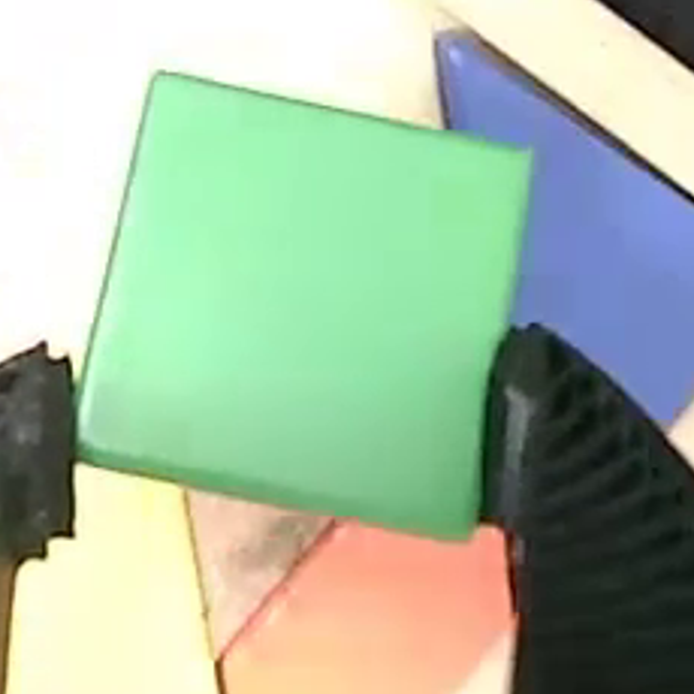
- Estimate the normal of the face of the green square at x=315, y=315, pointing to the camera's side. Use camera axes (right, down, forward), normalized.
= (0.10, -0.11, -0.99)
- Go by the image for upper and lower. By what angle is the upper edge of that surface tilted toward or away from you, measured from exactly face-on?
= away from me by 8°
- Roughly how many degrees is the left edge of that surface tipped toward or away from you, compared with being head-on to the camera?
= toward me by 5°
